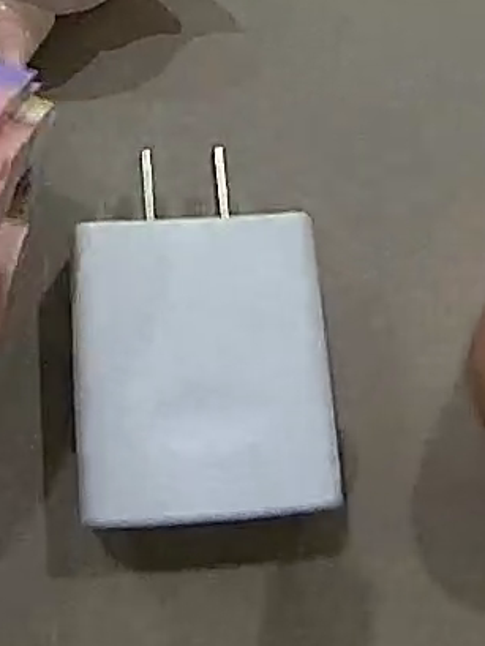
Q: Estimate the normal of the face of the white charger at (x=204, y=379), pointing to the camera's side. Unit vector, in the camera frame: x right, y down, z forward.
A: (0.15, -0.15, -0.98)
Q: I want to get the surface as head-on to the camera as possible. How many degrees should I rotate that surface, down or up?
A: Turn it 5 degrees down.
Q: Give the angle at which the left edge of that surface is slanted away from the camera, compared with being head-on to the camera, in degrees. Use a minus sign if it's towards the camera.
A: -7
